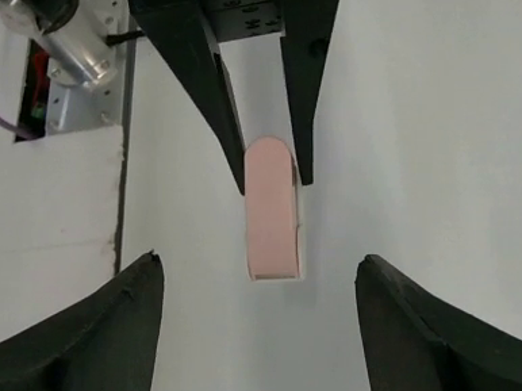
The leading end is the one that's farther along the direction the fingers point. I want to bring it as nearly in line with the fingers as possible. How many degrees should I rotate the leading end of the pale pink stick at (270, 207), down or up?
turn it down by 34°
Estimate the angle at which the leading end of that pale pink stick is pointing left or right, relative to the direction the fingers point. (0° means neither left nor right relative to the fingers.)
left by 4°
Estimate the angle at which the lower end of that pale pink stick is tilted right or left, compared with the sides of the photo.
right by 3°
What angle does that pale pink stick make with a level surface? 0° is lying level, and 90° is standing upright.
14°
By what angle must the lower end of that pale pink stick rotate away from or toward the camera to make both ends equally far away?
turn it away from the camera by 5°
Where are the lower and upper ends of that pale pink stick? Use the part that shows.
(275, 279) and (266, 137)
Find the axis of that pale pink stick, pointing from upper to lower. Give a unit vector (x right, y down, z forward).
[0.06, 0.99, -0.11]
